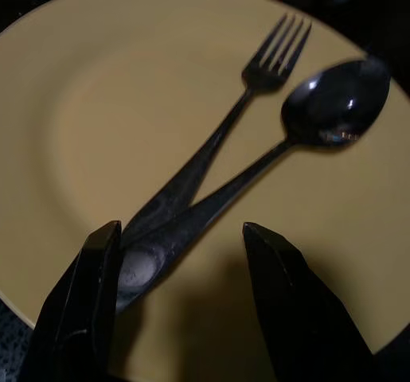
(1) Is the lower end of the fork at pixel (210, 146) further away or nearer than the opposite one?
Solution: nearer
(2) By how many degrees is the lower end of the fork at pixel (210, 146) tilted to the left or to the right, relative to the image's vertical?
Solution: 37° left
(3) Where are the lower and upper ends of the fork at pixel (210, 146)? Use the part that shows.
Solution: (130, 253) and (304, 20)
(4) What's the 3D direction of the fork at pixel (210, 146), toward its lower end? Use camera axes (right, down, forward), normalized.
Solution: [-0.47, 0.69, -0.55]
